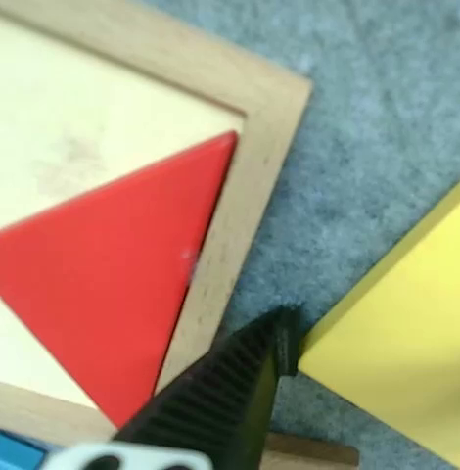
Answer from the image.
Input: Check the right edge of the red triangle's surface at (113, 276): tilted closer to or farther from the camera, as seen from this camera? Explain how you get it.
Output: Normal (right, down, forward): [-0.22, 0.45, -0.87]
Result: closer
